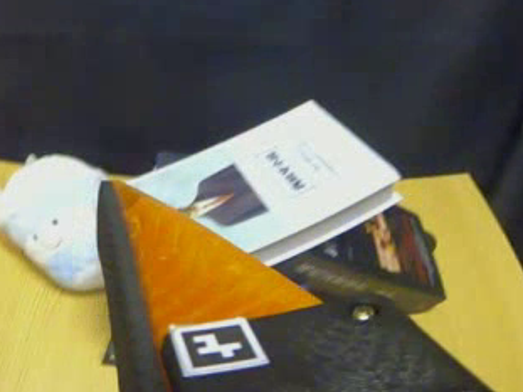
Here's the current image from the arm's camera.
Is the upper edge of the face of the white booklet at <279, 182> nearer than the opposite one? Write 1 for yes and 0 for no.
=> 0
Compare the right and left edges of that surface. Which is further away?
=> the left edge
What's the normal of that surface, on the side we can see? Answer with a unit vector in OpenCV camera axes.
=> (-0.21, -0.66, -0.72)
